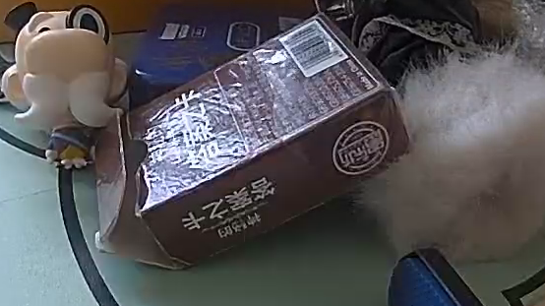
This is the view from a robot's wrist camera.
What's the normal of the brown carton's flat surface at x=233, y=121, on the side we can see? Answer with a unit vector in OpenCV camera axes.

[-0.33, -0.68, -0.65]

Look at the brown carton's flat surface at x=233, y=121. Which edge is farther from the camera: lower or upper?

The upper edge.

